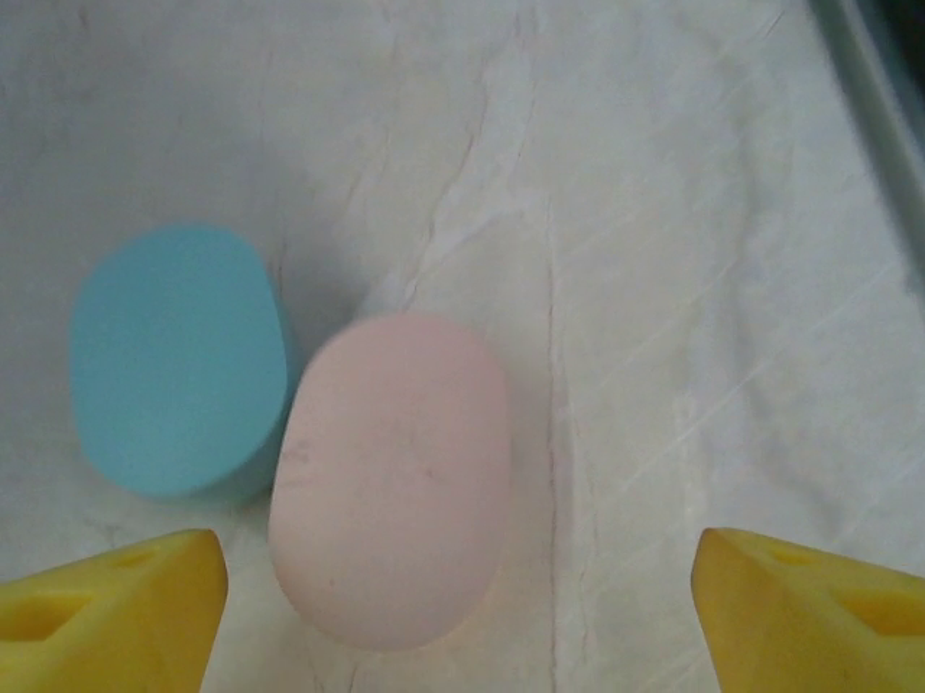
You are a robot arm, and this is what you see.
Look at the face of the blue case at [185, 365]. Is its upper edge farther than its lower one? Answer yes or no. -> Yes
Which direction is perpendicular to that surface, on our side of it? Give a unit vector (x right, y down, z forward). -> x=0.00, y=-0.37, z=-0.93
